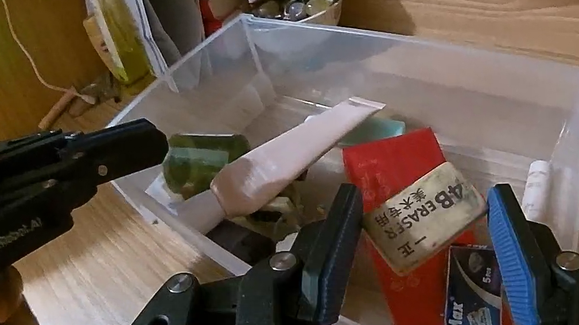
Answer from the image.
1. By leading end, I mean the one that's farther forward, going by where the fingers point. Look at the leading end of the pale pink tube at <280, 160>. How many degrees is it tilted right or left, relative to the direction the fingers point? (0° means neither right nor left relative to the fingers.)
right by 37°
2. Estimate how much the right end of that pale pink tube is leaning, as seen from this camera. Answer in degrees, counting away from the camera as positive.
21
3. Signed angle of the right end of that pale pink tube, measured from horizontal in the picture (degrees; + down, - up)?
-35
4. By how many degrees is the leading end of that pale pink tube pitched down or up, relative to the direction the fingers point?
up by 20°
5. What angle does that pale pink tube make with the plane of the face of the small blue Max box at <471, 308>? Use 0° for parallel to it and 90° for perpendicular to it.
11°
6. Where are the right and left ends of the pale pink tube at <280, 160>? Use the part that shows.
<377, 94> and <185, 228>
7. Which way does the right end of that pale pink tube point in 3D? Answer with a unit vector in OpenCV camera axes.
(0.77, -0.54, 0.33)
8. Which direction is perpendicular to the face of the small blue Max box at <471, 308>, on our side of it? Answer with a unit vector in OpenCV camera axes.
(-0.23, -0.49, -0.84)
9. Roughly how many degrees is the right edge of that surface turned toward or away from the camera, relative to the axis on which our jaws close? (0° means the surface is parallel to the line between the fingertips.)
away by 4°
